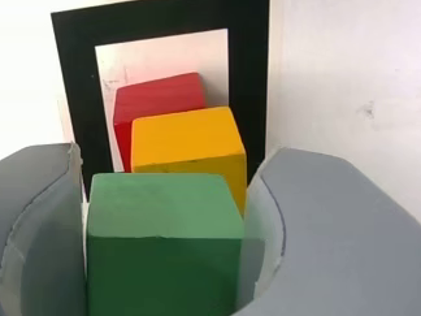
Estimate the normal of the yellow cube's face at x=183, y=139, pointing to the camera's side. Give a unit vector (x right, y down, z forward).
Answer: (-0.03, -0.84, -0.54)
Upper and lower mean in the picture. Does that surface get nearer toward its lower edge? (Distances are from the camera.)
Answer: yes
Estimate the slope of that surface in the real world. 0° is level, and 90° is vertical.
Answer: 87 deg
